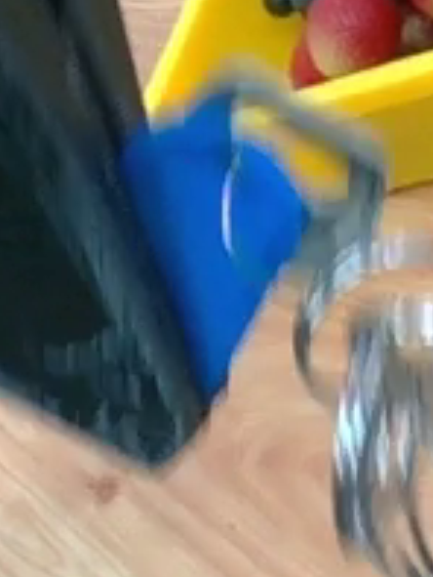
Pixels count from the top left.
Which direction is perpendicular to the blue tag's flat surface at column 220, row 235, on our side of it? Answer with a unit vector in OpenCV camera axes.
x=-0.22, y=0.55, z=-0.80
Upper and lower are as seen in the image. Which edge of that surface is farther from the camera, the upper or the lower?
lower
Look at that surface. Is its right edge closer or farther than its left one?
closer
